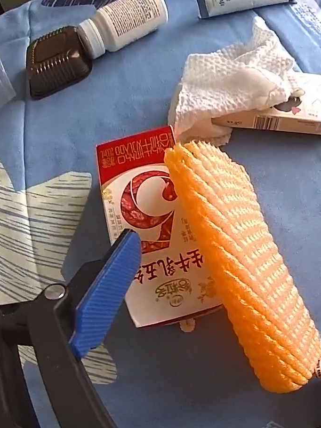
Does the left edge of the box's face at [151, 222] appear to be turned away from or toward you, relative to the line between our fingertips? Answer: toward me
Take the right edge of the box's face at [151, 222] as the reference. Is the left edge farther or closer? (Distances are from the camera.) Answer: farther
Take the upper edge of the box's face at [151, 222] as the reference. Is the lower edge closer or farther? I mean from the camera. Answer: closer
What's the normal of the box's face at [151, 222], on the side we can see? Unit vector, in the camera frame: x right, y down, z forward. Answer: (-0.12, -0.25, -0.96)
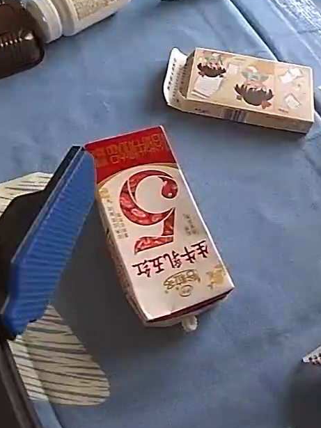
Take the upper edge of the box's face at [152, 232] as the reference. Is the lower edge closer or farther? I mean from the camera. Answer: closer
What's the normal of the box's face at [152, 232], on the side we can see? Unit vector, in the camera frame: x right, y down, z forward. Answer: (0.11, -0.34, -0.93)
